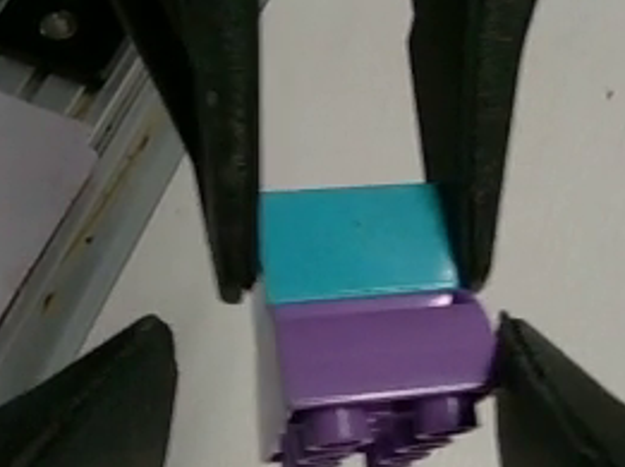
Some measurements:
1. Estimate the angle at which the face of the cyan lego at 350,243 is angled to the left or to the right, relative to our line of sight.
9° right.
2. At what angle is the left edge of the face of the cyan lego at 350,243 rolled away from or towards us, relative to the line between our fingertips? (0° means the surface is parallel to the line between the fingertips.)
9° towards.
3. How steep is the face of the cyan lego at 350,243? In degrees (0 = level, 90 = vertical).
3°.
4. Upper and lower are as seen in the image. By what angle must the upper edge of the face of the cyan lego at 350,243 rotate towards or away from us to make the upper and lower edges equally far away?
Turn it 30° towards us.
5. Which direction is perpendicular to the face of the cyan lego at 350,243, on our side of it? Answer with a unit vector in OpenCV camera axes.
x=0.10, y=-0.50, z=-0.86
